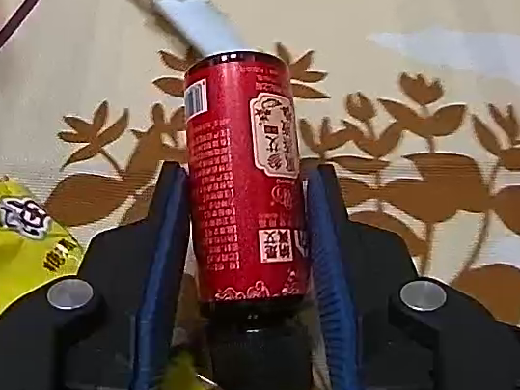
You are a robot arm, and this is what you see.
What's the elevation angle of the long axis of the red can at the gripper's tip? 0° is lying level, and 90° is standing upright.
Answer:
21 deg
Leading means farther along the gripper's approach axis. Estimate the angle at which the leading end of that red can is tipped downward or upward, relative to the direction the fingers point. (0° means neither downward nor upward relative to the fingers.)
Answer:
53 deg up
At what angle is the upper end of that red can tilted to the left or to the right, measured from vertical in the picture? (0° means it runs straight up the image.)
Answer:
3 deg left
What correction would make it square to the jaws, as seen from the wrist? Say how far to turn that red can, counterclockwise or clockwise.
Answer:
Turn it 4 deg CW
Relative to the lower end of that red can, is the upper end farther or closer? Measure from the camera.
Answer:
Farther
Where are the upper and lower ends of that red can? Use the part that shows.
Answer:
(x=238, y=51) and (x=250, y=301)
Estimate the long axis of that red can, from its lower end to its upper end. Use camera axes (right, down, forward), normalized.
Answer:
(-0.06, -0.99, 0.12)
